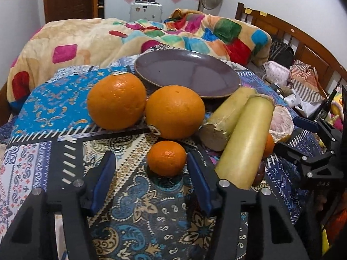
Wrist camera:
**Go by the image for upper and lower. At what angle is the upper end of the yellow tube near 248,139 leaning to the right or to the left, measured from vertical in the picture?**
Right by 18 deg.

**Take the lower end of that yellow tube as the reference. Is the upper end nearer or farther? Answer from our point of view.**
Farther.

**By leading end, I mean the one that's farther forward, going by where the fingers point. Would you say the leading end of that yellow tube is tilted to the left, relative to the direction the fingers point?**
No.

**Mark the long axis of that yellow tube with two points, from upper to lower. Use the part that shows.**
260,93 and 230,184

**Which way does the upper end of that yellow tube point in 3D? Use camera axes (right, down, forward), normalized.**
x=0.52, y=-0.76, z=0.39

